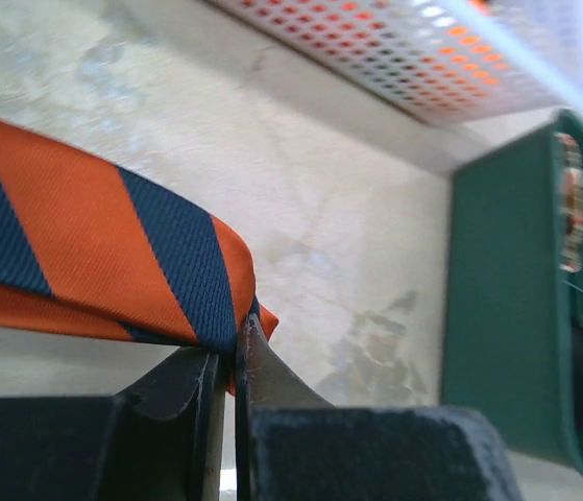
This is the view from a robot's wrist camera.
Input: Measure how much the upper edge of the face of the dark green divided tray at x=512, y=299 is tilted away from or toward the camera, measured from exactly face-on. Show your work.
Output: Normal (right, down, forward): x=-0.87, y=-0.29, z=-0.39
Result: 17 degrees away from the camera
